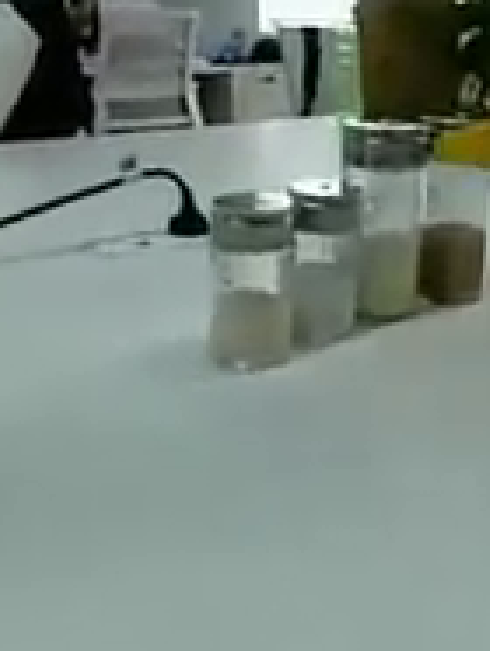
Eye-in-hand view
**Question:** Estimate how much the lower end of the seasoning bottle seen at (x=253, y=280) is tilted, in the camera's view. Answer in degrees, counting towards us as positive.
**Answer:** -19

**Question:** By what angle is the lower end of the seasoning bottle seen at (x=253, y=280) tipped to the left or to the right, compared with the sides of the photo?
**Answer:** 0 deg

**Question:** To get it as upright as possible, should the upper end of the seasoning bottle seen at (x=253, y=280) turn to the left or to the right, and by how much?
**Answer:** turn it to the right by 2 deg

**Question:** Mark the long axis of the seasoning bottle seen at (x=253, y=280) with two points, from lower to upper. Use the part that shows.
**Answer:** (x=253, y=368) and (x=252, y=191)

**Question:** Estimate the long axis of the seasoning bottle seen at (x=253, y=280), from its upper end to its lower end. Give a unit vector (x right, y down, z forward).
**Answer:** (0.01, 0.92, 0.38)

